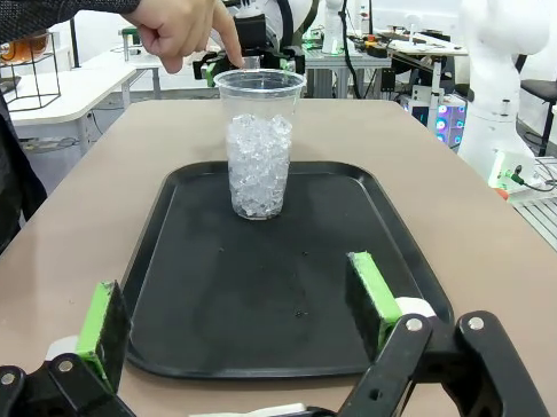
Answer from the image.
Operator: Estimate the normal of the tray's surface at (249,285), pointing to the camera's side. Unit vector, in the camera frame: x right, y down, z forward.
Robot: [0.02, -0.86, -0.51]
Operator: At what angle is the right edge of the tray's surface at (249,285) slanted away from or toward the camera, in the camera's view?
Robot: 0 degrees
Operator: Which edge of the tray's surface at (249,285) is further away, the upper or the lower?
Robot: upper
